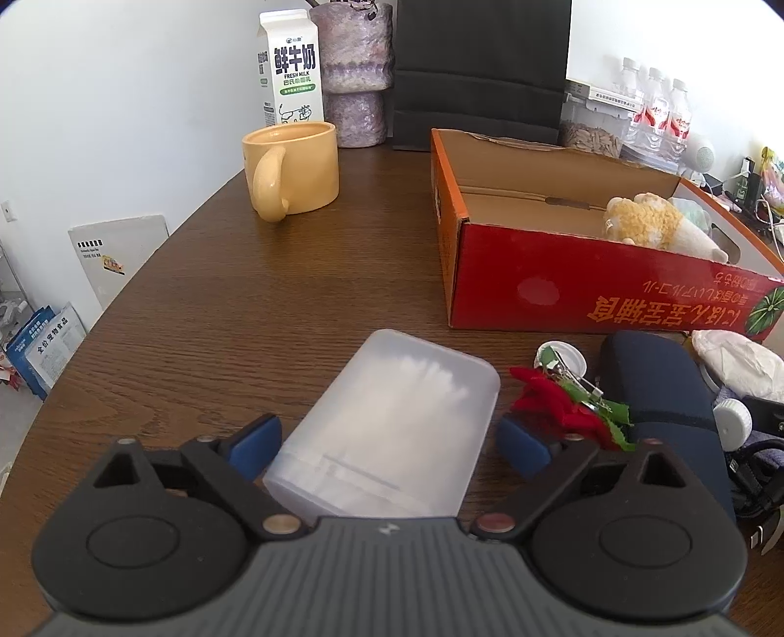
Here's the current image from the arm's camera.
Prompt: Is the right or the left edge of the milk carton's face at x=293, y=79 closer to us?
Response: left

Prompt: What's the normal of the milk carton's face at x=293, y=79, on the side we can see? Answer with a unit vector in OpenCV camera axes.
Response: x=0.54, y=0.54, z=-0.65

